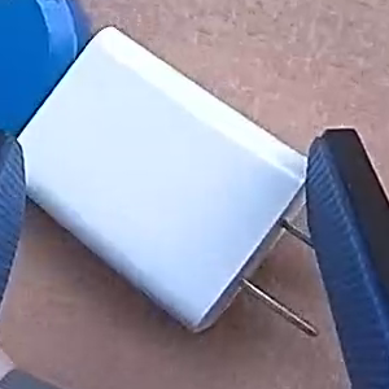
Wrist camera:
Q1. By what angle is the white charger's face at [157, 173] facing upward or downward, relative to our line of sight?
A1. 5° upward

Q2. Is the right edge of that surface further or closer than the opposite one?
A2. Closer

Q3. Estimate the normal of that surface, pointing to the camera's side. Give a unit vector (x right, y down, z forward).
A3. x=-0.26, y=-0.05, z=-0.96

